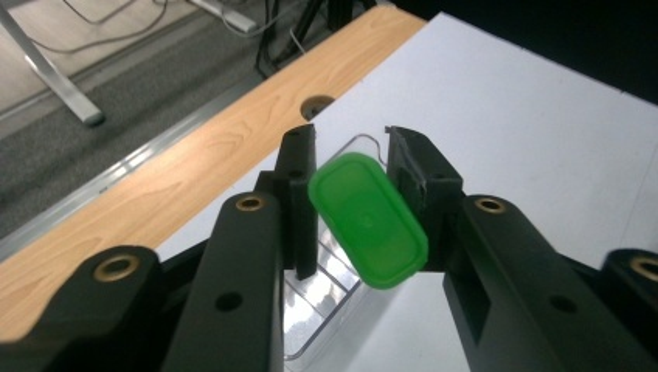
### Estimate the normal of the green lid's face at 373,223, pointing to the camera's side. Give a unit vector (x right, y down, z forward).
x=-0.08, y=-0.08, z=-0.99

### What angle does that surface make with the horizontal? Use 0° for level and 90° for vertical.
29 degrees.

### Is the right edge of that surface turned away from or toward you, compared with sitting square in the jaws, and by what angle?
Toward me by 4 degrees.

